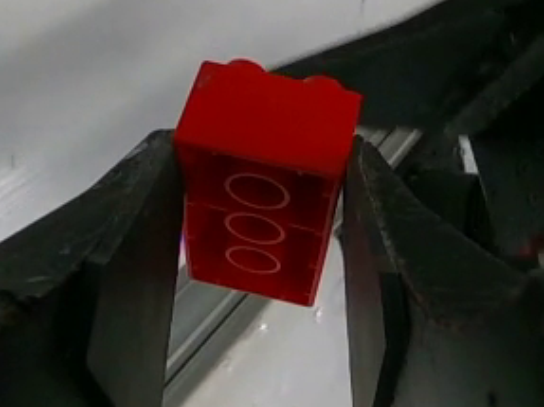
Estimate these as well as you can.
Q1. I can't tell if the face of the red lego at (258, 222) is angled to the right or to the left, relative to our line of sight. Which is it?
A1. left

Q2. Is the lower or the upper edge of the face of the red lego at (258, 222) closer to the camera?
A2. upper

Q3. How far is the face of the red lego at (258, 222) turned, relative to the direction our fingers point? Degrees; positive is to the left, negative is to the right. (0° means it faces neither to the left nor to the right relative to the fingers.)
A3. 8

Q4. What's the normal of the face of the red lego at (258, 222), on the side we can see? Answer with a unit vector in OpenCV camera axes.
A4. [-0.17, 0.85, -0.50]

